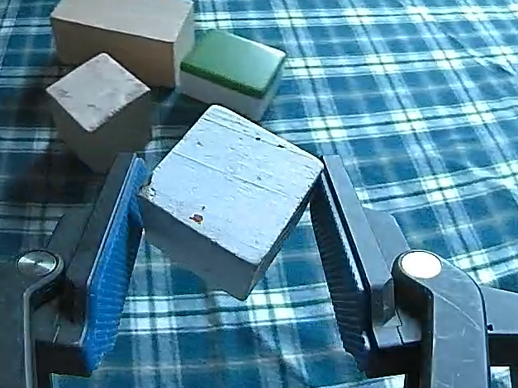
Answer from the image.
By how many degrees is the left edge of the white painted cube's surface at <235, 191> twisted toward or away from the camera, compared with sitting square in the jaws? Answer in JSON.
{"direction": "toward", "degrees": 2}
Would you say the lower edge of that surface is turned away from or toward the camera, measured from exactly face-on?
Toward
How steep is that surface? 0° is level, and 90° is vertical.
8 deg
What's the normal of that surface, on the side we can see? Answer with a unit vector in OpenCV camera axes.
(0.11, -0.42, -0.90)
